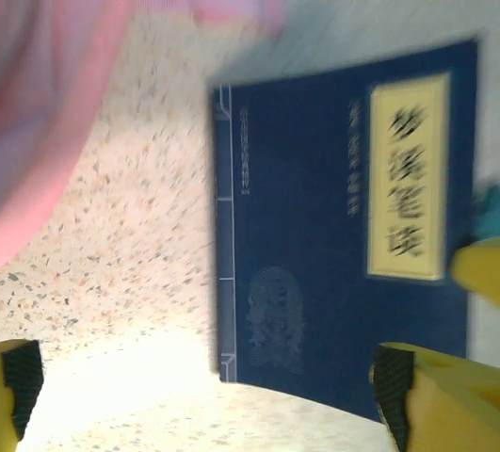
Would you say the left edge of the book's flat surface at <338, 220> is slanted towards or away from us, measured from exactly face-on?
Away.
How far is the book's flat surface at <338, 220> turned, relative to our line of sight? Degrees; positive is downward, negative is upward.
5
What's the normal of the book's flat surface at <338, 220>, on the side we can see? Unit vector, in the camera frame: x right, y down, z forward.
x=-0.47, y=0.10, z=-0.88
